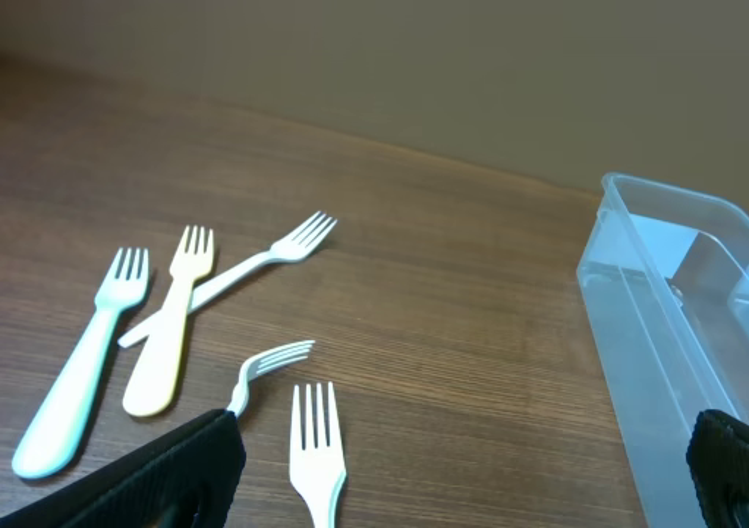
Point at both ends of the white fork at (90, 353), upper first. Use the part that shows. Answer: (137, 247) and (32, 477)
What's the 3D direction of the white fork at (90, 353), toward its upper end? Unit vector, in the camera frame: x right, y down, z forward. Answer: (-0.12, -0.59, 0.80)
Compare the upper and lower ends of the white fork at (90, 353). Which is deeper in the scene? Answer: Upper
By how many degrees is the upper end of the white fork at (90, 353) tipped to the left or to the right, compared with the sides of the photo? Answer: Right by 25°
